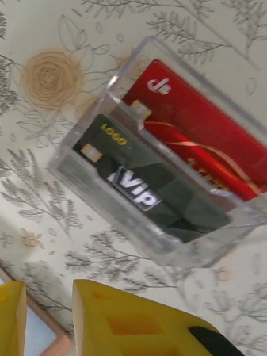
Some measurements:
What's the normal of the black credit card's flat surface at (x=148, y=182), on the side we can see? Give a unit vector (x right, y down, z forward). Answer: [-0.32, 0.55, -0.77]
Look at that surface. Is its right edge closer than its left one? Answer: Yes.
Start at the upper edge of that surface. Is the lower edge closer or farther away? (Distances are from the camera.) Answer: Farther away.
